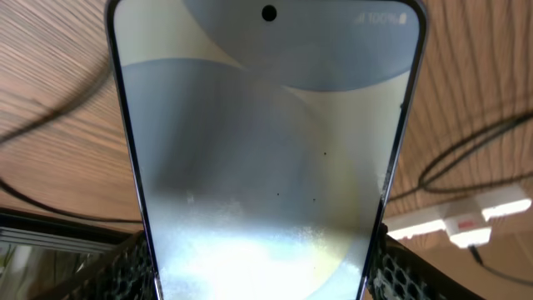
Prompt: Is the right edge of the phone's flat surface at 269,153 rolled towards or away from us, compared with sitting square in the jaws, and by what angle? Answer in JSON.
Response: {"direction": "none", "degrees": 0}

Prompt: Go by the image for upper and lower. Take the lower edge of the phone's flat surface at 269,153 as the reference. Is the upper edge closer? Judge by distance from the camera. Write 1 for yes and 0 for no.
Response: 1

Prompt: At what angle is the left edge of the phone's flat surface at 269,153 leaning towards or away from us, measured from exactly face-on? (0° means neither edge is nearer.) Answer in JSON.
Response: {"direction": "none", "degrees": 0}

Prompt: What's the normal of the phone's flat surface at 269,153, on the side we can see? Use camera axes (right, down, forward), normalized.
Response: x=-0.01, y=0.40, z=-0.92

